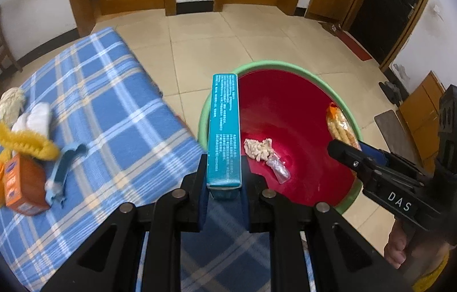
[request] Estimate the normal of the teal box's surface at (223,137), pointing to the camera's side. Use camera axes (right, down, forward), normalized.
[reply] [0.03, -0.41, -0.91]
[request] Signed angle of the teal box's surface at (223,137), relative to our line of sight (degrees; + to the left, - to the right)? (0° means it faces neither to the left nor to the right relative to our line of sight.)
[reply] 0
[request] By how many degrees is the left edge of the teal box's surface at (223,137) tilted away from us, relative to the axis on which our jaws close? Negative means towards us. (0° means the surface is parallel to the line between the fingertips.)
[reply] 0
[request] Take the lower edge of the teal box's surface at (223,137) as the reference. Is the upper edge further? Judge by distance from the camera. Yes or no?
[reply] yes
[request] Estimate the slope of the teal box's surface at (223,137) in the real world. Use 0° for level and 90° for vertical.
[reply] 6°
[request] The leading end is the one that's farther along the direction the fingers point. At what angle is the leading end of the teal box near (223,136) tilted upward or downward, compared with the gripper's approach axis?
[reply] 41° up
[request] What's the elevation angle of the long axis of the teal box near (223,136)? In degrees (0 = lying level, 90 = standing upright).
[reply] 0°
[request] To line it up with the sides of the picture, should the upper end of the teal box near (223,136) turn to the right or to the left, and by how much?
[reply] 0°
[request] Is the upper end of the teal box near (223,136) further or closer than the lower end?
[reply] further
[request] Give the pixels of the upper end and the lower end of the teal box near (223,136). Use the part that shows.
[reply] (224,73) and (223,199)
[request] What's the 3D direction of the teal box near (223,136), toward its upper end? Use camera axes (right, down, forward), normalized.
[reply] [-0.01, -0.91, 0.41]
